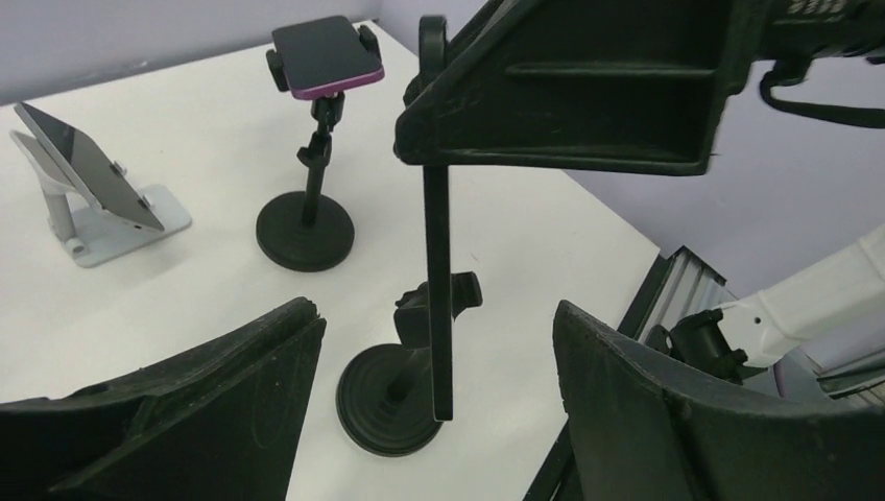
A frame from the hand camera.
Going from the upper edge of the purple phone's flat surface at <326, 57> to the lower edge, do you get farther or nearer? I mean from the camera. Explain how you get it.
Normal (right, down, forward): x=-0.02, y=-0.68, z=-0.73
Result: nearer
